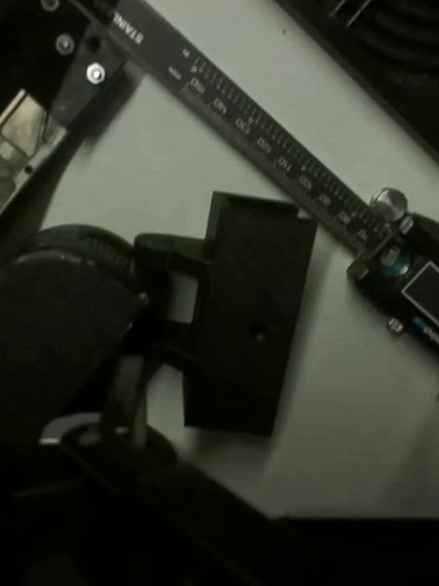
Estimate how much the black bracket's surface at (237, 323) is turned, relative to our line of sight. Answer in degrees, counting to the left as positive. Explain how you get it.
Normal (right, down, forward): [0.07, 0.24, -0.97]
Result: -6

